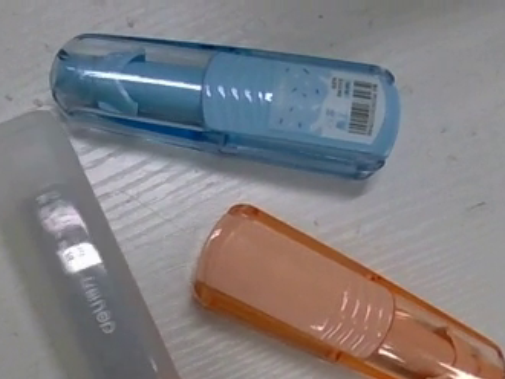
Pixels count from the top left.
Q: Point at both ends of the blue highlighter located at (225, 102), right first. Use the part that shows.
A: (398, 132) and (49, 73)
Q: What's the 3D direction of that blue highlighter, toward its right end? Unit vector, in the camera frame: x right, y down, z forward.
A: (0.98, 0.18, 0.03)
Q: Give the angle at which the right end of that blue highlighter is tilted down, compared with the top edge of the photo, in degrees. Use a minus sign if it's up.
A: 10
